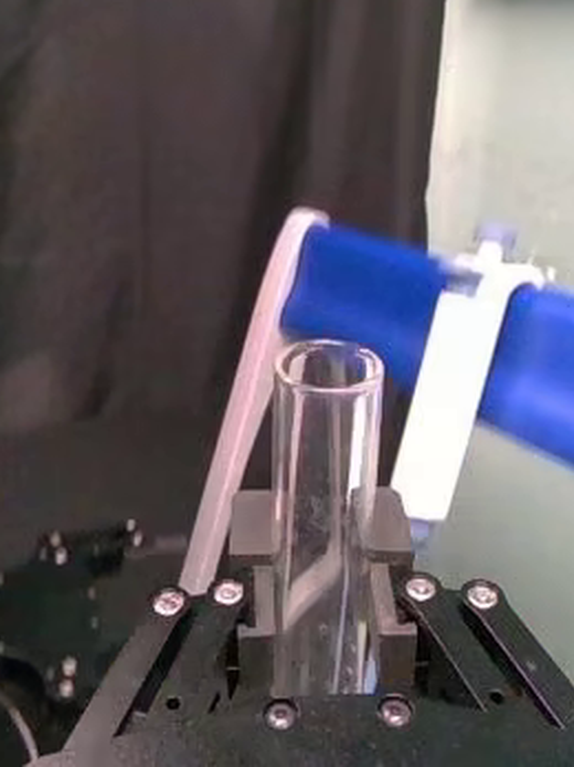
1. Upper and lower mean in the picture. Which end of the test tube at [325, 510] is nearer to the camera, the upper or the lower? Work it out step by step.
Ends: lower [321, 697]; upper [329, 341]
Axis, upper to lower (right, down, forward): [-0.01, 0.93, 0.37]
Result: upper
